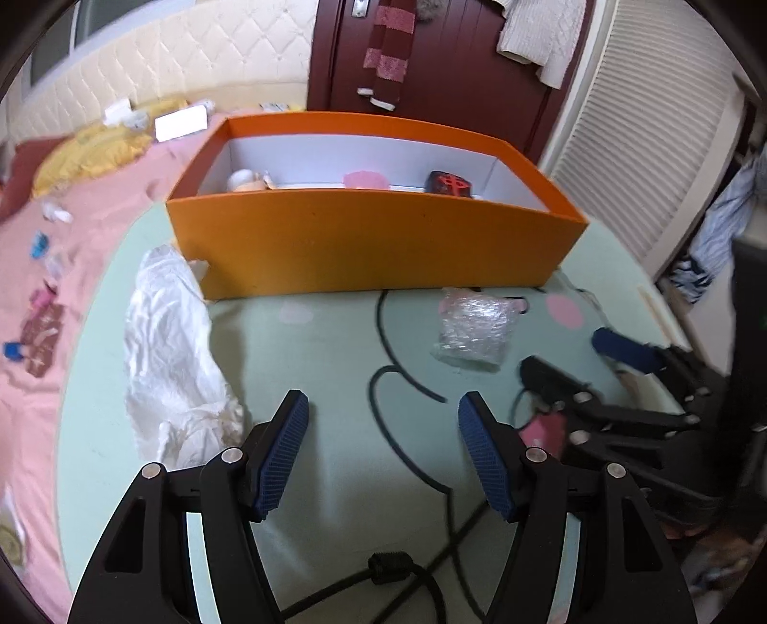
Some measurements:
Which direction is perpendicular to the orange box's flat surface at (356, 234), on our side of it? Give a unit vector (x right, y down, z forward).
[0.20, 0.82, -0.53]
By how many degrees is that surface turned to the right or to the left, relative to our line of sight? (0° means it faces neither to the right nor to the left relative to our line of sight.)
to the right by 11 degrees
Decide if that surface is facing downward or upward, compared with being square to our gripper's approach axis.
downward
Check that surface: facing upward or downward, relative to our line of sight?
downward
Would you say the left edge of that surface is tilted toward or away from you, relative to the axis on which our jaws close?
toward me
